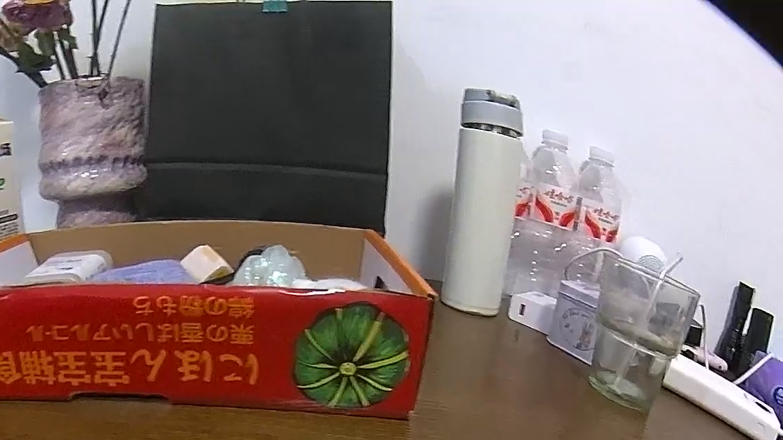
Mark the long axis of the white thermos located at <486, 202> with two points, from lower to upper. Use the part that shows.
<470, 314> and <494, 90>

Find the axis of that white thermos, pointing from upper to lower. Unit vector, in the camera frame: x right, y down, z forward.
[-0.11, 0.99, 0.07]

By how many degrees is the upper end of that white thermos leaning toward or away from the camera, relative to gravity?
2° away from the camera

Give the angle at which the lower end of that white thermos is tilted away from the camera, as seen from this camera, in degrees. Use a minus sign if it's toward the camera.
0

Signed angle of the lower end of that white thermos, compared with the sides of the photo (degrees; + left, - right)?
6

